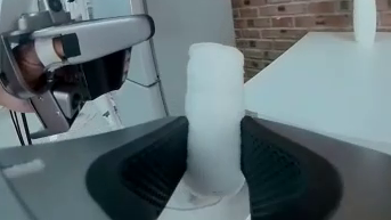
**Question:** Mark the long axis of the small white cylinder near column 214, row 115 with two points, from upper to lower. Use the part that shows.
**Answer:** column 216, row 43 and column 212, row 195

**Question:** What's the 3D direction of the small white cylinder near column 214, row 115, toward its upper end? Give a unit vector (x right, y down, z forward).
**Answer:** (0.03, -0.99, -0.13)

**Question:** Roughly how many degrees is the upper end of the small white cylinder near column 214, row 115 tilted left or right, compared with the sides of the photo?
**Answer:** right by 1 degree

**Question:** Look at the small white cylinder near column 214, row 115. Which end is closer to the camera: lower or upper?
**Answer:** upper

